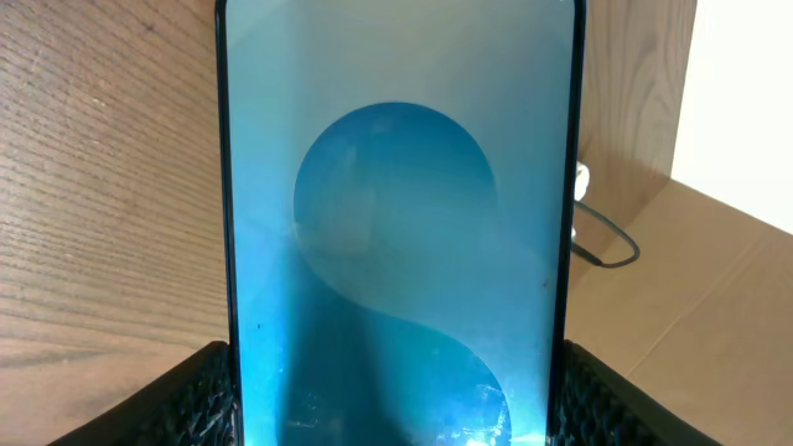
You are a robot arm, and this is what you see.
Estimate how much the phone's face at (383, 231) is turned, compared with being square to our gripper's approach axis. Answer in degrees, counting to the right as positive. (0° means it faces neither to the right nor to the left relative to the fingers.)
-1
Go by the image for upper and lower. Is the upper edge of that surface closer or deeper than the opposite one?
Closer.
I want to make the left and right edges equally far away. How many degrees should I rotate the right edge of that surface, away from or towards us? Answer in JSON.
{"turn": "away", "degrees": 3}
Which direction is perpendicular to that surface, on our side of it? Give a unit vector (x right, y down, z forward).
[-0.02, 0.22, -0.97]
